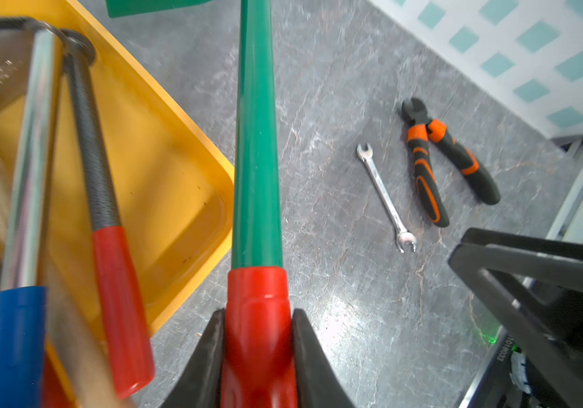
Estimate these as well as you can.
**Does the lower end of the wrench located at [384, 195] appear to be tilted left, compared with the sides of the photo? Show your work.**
Ends: lower [412, 252]; upper [360, 143]
Result: No

